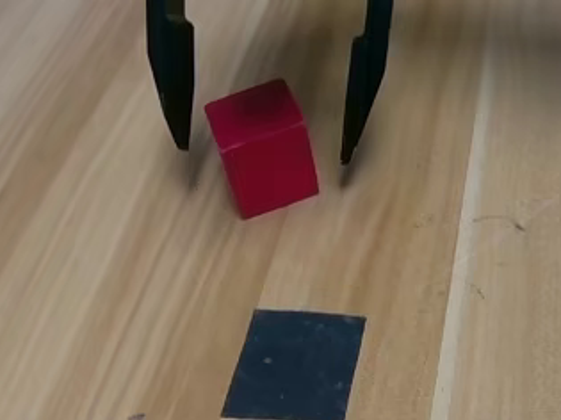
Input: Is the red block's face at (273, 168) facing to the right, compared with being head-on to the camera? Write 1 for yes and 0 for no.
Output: 1
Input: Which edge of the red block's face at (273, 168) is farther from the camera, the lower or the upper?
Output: Lower.
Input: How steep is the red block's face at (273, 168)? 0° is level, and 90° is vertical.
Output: 85 deg.
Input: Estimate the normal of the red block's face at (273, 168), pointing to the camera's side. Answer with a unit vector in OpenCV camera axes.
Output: [0.24, 0.51, -0.83]
